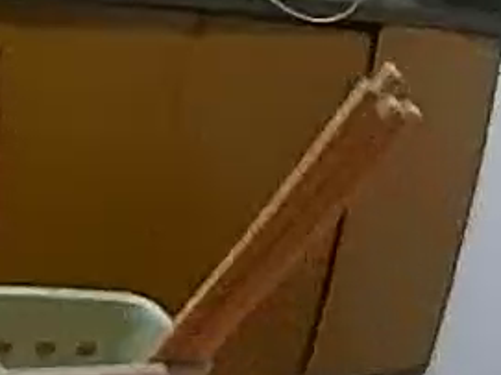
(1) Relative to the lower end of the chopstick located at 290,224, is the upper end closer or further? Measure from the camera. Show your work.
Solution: Ends: upper 402,75; lower 170,368
Axis, lower to upper (right, down, forward): [0.58, -0.72, -0.38]
Result: closer
